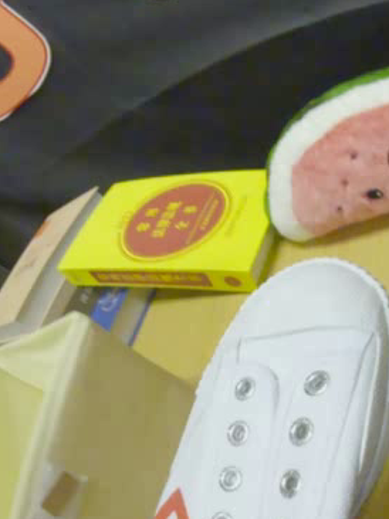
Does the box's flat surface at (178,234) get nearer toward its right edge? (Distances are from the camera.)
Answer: yes
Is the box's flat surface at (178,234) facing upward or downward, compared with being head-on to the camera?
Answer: up
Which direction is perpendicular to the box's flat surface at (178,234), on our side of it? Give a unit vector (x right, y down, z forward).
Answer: [-0.38, -0.62, -0.69]
